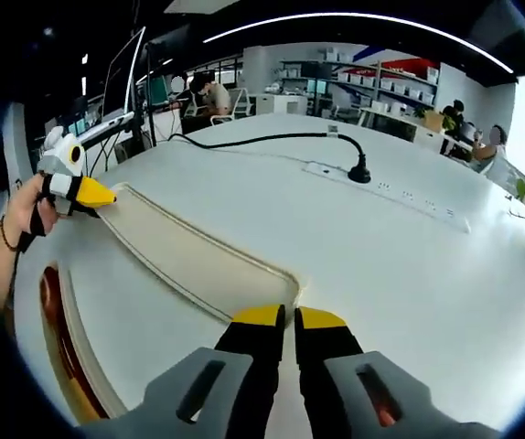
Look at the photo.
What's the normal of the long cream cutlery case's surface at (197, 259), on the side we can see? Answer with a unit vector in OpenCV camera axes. [-0.03, -0.65, -0.76]
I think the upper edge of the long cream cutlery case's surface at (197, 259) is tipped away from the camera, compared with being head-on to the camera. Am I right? yes
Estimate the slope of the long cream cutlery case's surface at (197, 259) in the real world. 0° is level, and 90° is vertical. 11°
